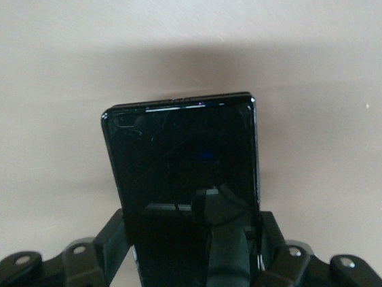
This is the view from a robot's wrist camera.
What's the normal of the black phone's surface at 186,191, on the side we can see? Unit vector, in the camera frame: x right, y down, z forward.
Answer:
(-0.11, 0.35, -0.93)
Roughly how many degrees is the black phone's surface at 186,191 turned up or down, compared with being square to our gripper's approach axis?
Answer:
down by 10 deg
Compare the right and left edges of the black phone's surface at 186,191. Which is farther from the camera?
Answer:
left
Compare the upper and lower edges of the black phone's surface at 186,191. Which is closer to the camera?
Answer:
upper
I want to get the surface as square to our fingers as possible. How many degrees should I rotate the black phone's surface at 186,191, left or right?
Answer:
turn it right by 2 deg
